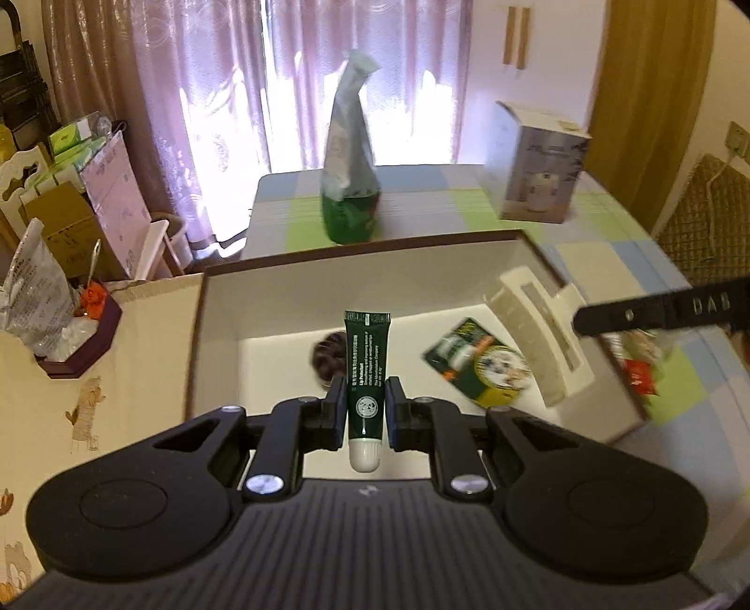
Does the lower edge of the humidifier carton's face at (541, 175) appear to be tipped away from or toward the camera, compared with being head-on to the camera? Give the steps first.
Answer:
Normal (right, down, forward): [0.00, 0.75, -0.66]
Result: Away.
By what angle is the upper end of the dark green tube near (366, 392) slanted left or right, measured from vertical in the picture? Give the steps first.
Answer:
Ends: upper (366, 311); lower (365, 472)
Result: 0°.
